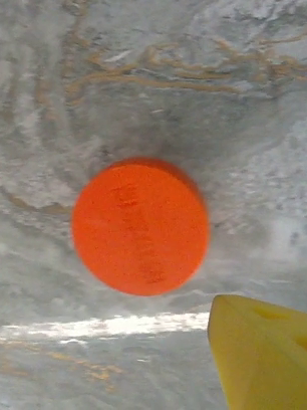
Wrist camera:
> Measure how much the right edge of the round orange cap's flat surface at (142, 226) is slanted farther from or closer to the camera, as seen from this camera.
8° closer
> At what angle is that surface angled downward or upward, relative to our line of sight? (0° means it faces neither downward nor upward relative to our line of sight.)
18° down
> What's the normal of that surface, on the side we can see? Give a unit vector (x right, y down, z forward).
(-0.11, 0.25, -0.96)
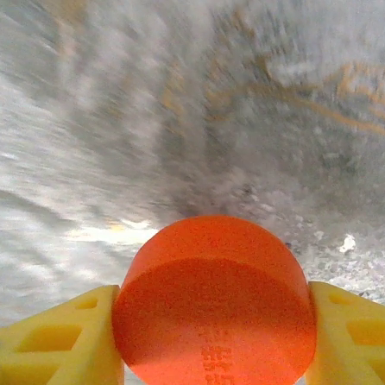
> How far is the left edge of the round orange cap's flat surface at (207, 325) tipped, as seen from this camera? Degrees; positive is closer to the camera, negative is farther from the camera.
-5
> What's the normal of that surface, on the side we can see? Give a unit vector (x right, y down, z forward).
(-0.10, 0.33, -0.94)
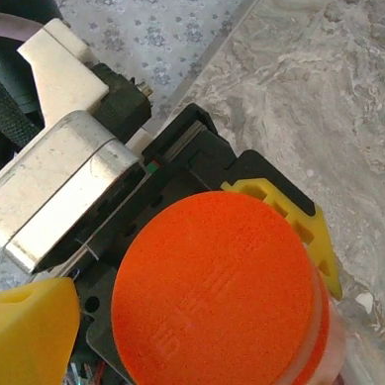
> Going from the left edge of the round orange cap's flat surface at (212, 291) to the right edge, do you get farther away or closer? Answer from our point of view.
closer
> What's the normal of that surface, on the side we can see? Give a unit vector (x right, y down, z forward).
(-0.32, -0.39, -0.86)
